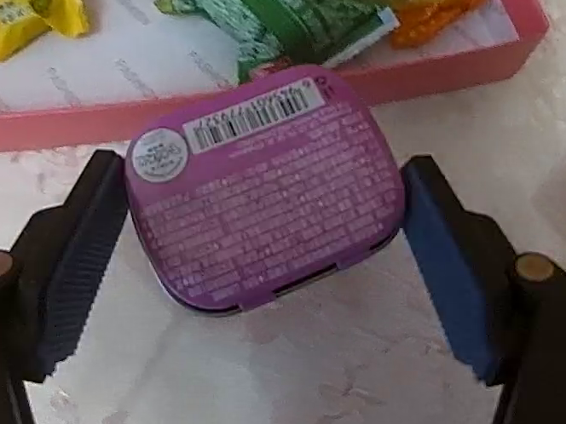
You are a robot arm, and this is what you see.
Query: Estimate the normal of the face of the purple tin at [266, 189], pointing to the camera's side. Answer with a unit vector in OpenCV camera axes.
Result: (0.02, -0.21, -0.98)
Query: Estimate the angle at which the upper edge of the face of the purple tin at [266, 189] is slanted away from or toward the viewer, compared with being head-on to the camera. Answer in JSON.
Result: {"direction": "away", "degrees": 15}
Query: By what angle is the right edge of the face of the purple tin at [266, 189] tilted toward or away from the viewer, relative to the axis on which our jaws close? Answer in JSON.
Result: {"direction": "toward", "degrees": 2}
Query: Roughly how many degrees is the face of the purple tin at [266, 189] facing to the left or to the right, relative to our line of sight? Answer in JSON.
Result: {"direction": "none", "degrees": 0}
